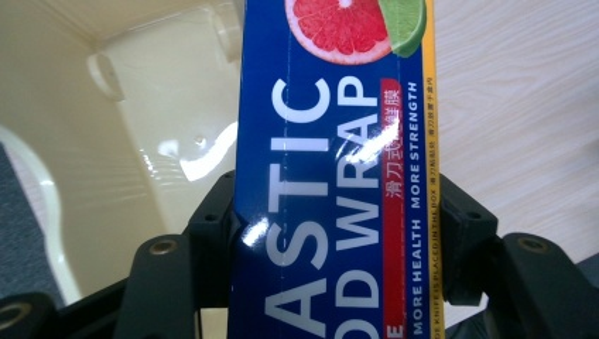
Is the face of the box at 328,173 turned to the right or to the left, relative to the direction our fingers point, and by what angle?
left by 1°
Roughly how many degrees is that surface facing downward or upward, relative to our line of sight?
up by 7°
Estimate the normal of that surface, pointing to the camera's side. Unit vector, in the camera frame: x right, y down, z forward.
[-0.02, -0.13, -0.99]
